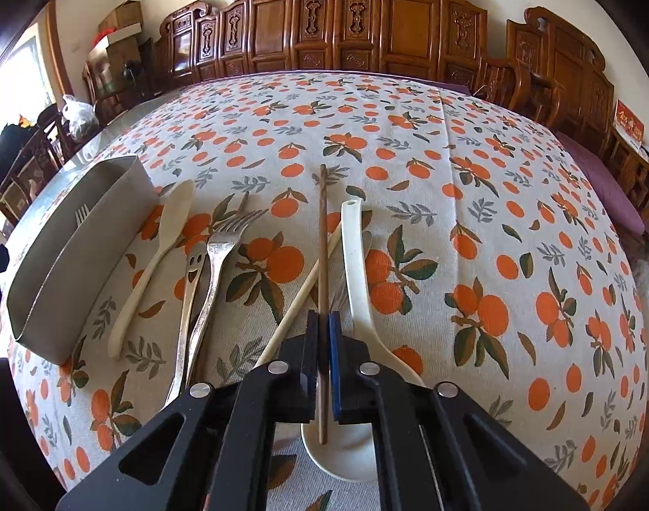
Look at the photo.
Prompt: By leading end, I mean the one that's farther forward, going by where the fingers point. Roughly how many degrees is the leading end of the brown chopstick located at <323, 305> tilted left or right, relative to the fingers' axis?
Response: 0 degrees

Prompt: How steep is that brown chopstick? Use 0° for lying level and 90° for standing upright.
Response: 5 degrees

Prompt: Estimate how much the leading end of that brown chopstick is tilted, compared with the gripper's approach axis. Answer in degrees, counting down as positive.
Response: -34

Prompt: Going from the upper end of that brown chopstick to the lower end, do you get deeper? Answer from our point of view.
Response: Nope

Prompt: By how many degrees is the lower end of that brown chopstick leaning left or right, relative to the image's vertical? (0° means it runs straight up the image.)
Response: 0 degrees

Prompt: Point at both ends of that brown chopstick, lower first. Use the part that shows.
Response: <324, 444> and <322, 164>

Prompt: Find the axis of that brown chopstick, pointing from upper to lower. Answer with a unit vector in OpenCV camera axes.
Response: [0.01, 0.75, -0.66]

